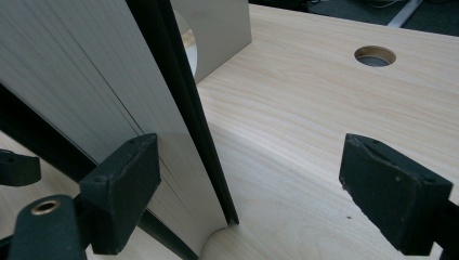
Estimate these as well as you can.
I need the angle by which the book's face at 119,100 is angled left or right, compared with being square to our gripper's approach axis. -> 36 deg right.
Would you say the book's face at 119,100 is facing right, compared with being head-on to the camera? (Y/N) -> Y
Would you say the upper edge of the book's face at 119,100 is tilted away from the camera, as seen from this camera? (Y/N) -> N
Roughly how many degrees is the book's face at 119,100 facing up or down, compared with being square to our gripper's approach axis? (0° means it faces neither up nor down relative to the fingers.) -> 15 deg down.
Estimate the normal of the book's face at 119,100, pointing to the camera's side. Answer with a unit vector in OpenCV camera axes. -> x=0.58, y=0.45, z=-0.68
